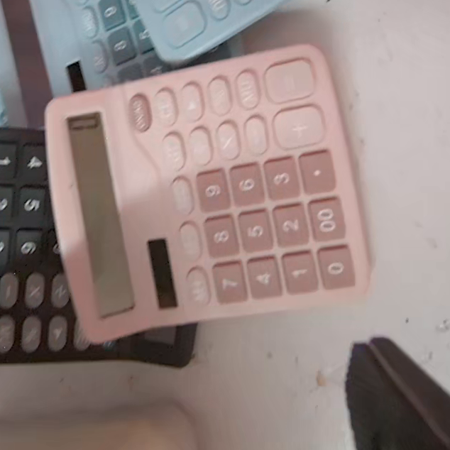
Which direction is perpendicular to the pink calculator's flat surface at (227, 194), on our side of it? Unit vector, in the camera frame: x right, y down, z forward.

[-0.04, 0.21, -0.98]

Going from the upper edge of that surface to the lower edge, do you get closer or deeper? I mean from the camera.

Deeper

